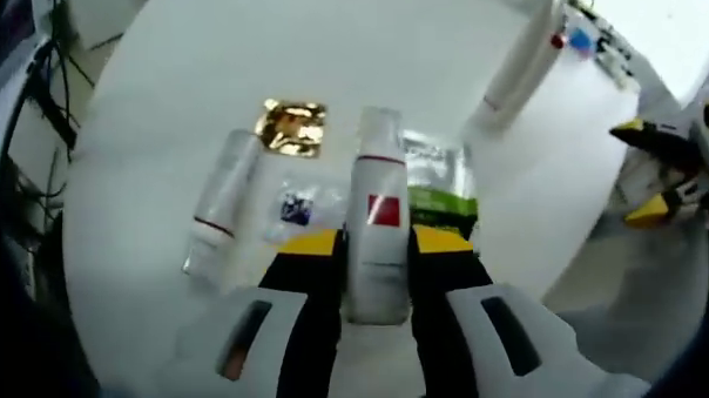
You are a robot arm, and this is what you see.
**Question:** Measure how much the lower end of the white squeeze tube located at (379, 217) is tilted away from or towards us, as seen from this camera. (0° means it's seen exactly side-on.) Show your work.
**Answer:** Ends: lower (374, 324); upper (381, 108)
Axis, upper to lower (right, down, forward): [-0.08, 0.91, -0.40]
Result: Towards us by 24 deg

